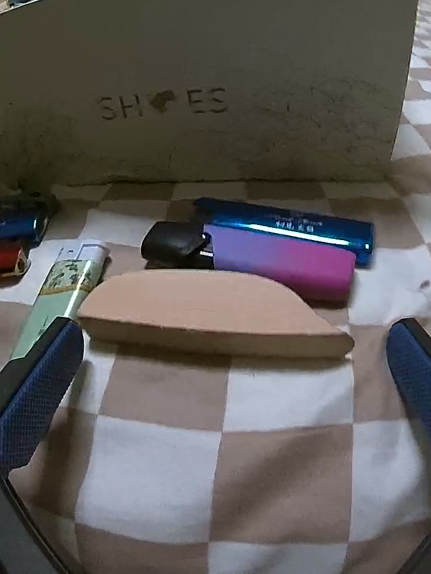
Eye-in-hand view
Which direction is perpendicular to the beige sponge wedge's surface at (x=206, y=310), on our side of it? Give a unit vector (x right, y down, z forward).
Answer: (-0.11, -0.59, -0.80)
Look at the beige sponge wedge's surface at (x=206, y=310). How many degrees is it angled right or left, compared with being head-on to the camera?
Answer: left by 9°
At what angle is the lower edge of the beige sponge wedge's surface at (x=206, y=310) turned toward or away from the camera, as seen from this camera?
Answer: toward by 32°
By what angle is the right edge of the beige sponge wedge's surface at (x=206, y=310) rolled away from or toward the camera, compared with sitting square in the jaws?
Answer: toward by 4°
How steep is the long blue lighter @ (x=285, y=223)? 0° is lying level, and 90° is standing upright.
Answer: 1°
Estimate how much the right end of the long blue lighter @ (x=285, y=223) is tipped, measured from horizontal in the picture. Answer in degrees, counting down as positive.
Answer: 10
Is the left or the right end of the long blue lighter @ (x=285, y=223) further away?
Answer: left
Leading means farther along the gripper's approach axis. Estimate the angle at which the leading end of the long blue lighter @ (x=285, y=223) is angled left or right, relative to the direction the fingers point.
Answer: left by 70°
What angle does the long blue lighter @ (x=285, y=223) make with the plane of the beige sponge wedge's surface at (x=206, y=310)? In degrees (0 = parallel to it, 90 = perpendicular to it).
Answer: 1°
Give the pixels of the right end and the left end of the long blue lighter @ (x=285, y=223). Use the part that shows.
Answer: (x=376, y=239) and (x=194, y=206)
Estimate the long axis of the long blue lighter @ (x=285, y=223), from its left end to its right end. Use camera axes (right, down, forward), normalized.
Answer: (0.92, 0.23, -0.32)
